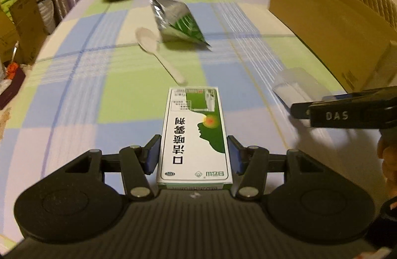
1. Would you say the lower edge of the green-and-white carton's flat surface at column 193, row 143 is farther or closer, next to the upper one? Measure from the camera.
closer
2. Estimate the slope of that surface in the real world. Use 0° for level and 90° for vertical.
3°
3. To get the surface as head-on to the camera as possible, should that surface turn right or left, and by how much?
0°
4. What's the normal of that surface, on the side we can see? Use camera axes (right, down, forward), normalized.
(0.02, -0.55, -0.84)
